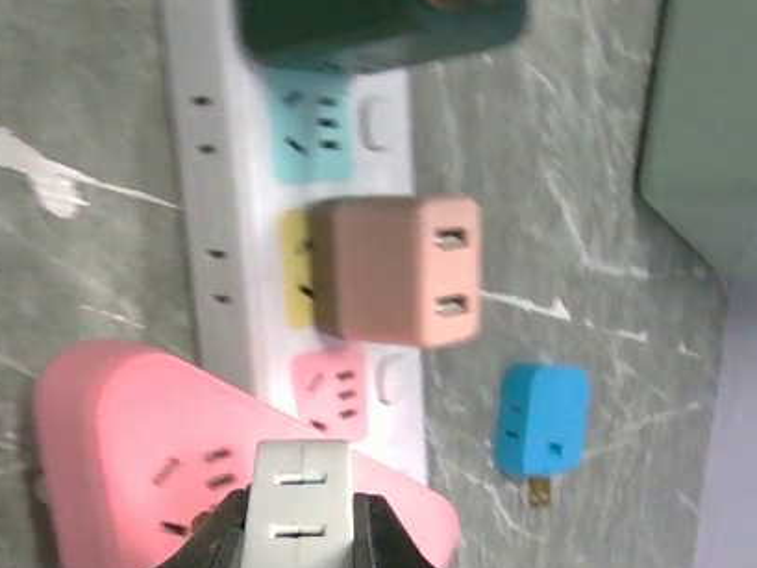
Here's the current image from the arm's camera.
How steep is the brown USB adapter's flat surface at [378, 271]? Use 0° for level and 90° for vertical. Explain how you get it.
Normal (right, down, forward): x=-0.67, y=0.14, z=-0.73
Up: x=0.77, y=0.01, z=-0.63
Result: 87°
